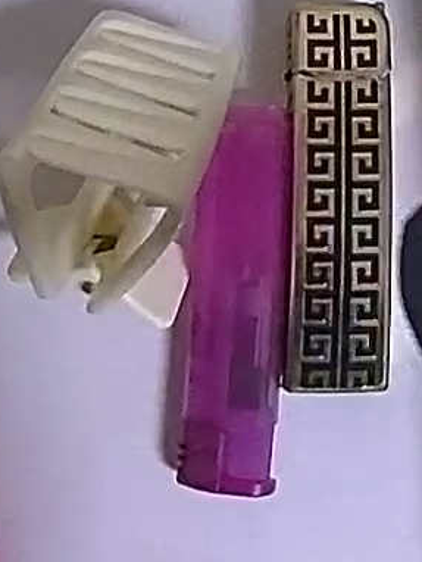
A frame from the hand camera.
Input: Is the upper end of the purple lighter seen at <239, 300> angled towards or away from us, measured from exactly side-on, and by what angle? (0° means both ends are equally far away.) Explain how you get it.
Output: Ends: upper <254, 104>; lower <220, 494>
Axis, lower to upper (right, down, forward): x=0.08, y=-1.00, z=0.00
Result: 1° towards
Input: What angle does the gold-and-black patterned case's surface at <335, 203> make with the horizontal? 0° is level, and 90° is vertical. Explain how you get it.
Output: Normal (right, down, forward): x=0.00, y=0.00, z=-1.00
Up: x=0.01, y=-0.01, z=-1.00
Result: 1°
